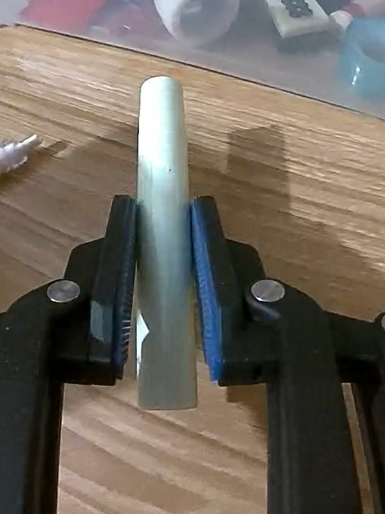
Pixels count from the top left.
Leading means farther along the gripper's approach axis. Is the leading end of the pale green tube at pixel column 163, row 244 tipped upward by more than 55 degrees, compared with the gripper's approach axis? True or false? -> False
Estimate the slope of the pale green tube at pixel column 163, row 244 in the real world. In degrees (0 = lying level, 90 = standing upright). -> 5 degrees
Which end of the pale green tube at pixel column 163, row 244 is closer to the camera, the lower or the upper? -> The lower end
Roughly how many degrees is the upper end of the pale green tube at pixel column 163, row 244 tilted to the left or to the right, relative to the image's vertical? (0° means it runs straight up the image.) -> To the left by 2 degrees
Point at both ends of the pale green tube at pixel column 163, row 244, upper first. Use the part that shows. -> column 157, row 76 and column 170, row 410
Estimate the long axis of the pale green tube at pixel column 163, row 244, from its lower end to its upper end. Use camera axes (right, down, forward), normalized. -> [-0.07, -0.96, 0.28]
